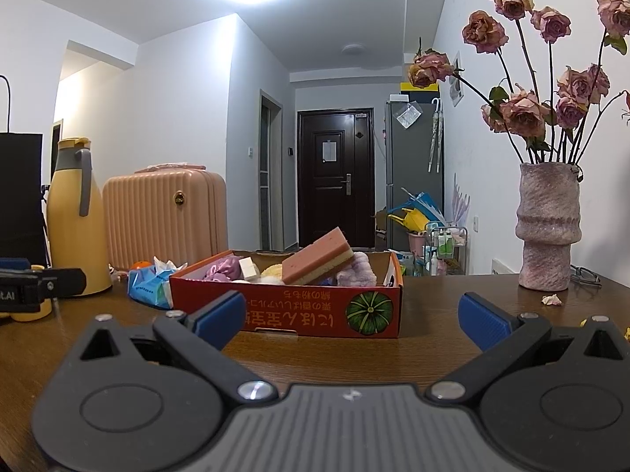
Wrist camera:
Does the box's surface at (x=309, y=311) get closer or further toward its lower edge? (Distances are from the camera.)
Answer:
Further.
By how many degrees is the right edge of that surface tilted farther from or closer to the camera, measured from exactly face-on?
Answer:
13 deg closer.
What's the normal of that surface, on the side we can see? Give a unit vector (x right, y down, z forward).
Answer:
x=-0.20, y=0.21, z=-0.96
